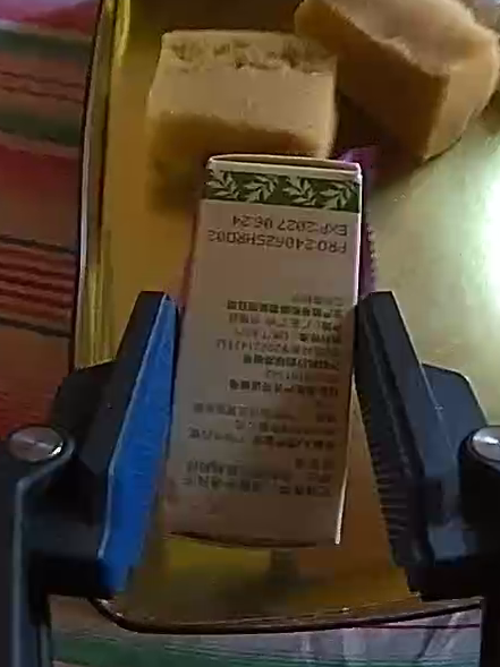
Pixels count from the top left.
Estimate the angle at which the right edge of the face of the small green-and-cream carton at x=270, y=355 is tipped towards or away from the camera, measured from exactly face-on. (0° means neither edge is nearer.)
Towards the camera by 1°.
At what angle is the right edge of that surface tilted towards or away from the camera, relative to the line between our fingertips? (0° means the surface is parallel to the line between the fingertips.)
Towards the camera by 2°.
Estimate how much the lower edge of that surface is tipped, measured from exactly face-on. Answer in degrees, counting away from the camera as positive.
-12
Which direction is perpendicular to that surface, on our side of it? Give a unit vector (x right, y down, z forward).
(-0.05, -0.23, -0.97)
